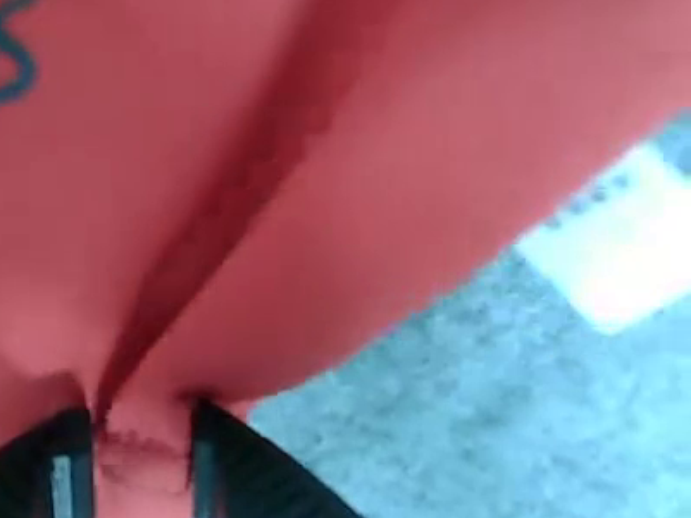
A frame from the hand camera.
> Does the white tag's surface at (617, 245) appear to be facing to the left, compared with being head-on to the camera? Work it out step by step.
Normal (right, down, forward): [0.29, 0.51, -0.81]
Result: Nope
